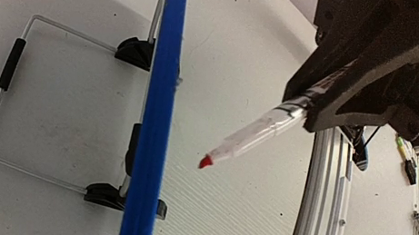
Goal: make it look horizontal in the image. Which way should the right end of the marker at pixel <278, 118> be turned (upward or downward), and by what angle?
turn it down by 35 deg

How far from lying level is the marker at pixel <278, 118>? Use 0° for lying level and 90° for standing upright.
22 deg

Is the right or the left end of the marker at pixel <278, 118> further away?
right

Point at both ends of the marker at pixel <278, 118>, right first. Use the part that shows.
<355, 63> and <200, 170>

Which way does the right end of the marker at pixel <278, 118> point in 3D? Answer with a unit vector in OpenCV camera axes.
[0.80, -0.47, 0.38]

